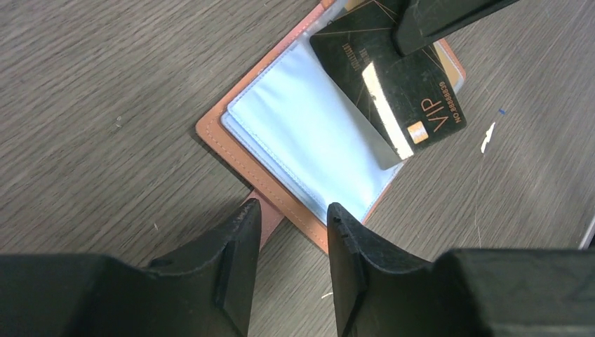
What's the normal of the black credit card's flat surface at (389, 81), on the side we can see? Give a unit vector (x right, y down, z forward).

[0.05, 0.26, -0.97]

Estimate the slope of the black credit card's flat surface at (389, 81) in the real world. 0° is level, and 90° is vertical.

26 degrees

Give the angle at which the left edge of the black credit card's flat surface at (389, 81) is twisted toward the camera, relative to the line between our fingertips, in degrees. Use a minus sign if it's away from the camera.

3

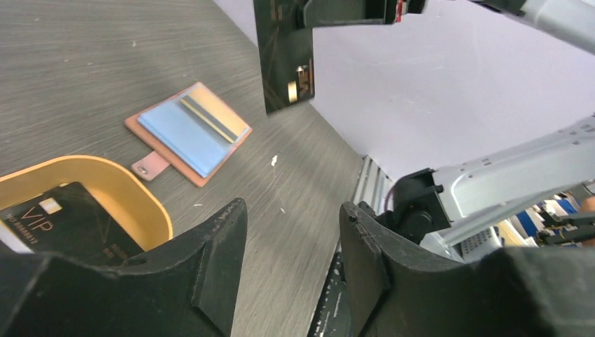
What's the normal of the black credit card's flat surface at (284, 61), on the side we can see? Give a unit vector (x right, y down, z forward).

[0.70, 0.28, -0.66]

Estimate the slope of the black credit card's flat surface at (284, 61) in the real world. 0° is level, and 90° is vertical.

51 degrees

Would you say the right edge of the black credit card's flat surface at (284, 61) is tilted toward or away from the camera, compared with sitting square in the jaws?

Away

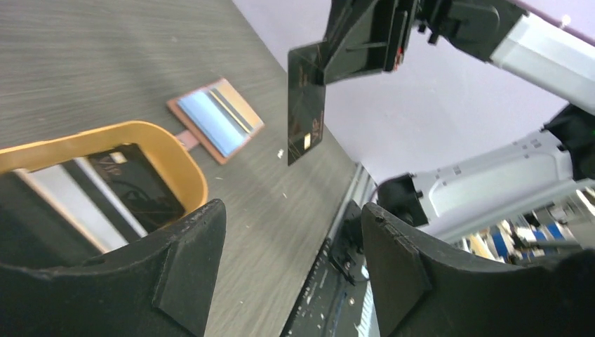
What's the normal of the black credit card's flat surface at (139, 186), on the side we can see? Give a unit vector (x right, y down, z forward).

[0.73, -0.51, -0.46]

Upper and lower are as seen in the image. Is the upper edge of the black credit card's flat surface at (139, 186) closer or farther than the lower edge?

Farther

